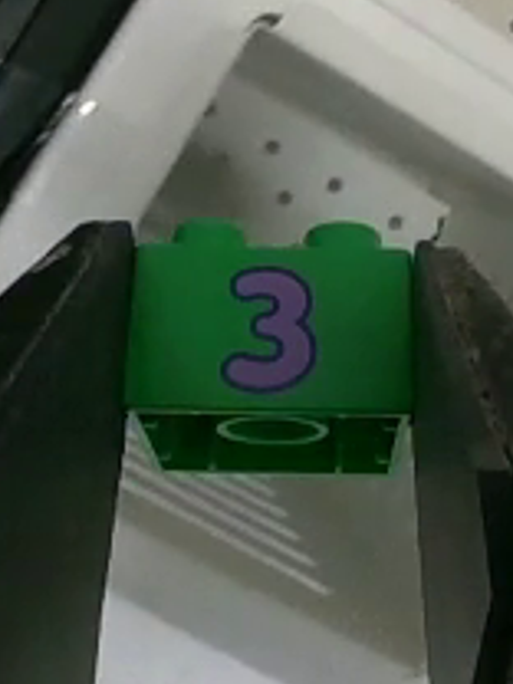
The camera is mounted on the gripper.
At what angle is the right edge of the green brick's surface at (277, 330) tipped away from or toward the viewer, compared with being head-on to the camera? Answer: 1 degree toward
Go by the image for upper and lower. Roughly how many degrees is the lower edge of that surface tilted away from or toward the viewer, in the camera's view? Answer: 11 degrees toward
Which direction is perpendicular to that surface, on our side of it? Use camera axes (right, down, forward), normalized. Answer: x=-0.03, y=-0.19, z=-0.98
